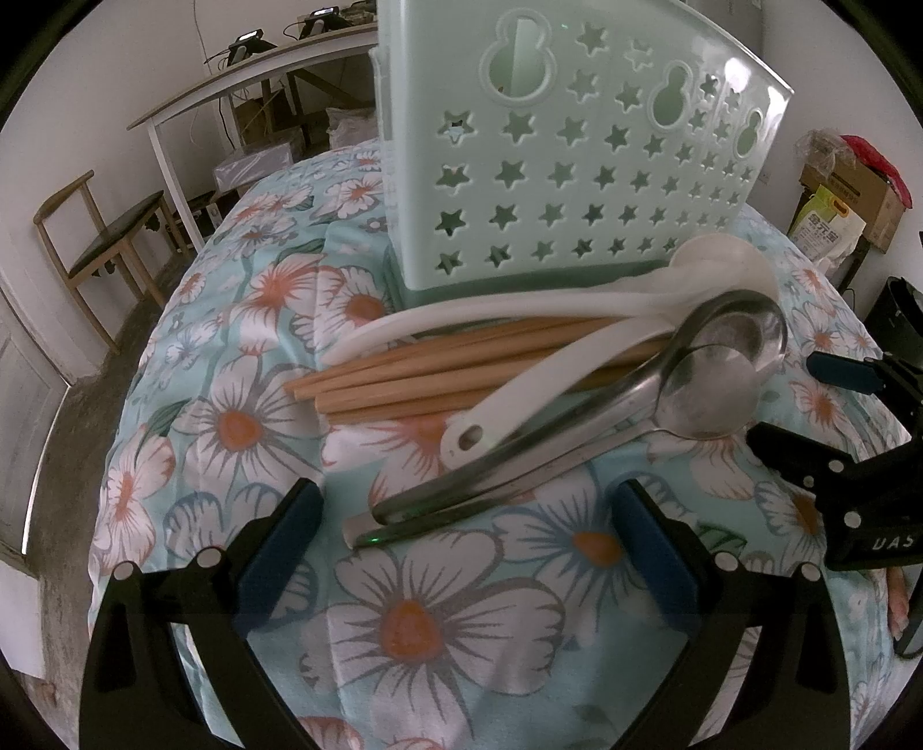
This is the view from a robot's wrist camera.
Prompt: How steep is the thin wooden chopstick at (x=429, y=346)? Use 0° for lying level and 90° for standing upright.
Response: 7 deg

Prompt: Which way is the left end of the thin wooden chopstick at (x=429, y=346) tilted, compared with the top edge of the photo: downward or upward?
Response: down

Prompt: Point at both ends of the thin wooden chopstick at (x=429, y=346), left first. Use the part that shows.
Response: (x=283, y=385) and (x=577, y=314)

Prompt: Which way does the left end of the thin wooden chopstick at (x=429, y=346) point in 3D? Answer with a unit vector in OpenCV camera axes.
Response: (-0.97, 0.22, 0.05)

